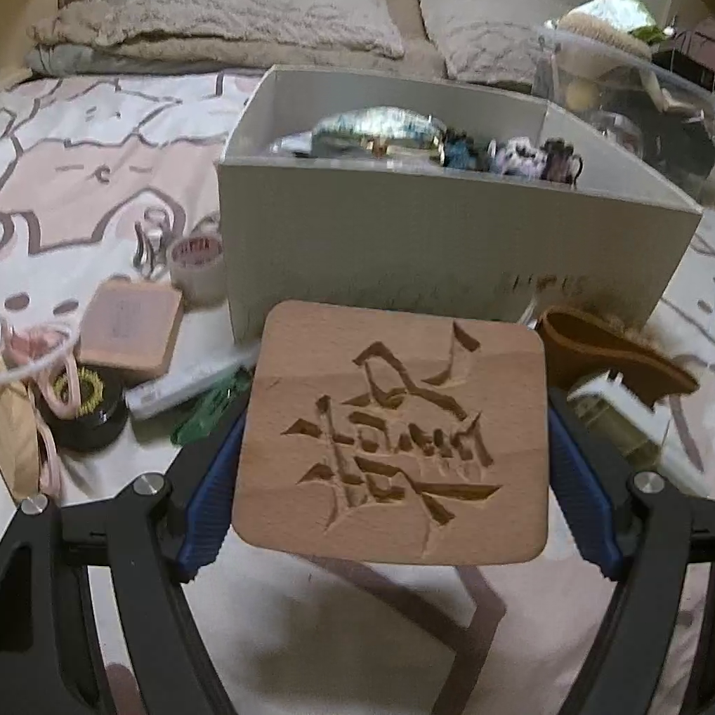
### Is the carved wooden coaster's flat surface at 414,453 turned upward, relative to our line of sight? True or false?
True.

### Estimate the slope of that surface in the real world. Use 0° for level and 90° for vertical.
21°.

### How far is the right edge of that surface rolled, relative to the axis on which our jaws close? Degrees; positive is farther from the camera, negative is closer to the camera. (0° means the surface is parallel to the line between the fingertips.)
3

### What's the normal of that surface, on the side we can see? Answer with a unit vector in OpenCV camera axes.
(0.00, -0.37, -0.93)

